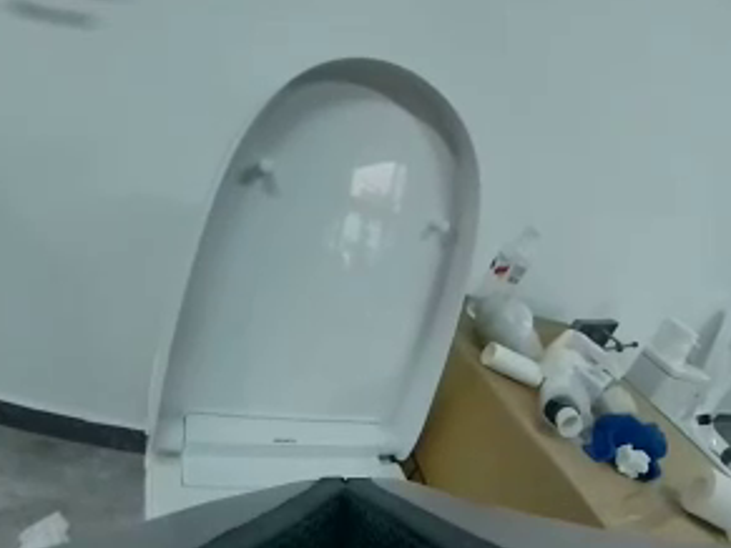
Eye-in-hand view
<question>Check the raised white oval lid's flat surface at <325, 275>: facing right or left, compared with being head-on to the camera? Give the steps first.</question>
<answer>Normal (right, down, forward): (0.42, 0.27, -0.86)
Result: Right</answer>
